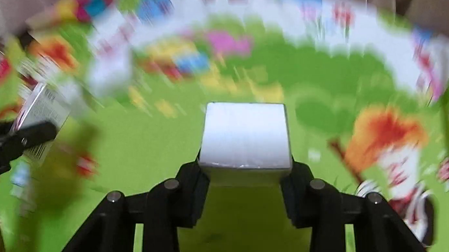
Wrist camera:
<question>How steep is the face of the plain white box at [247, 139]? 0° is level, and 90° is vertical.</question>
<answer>12°</answer>
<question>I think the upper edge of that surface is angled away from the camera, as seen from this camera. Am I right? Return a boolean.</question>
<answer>true</answer>
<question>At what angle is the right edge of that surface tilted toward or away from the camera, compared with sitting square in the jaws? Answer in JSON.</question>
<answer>{"direction": "away", "degrees": 2}</answer>
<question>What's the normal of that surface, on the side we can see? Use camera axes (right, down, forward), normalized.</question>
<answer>(-0.05, -0.41, -0.91)</answer>
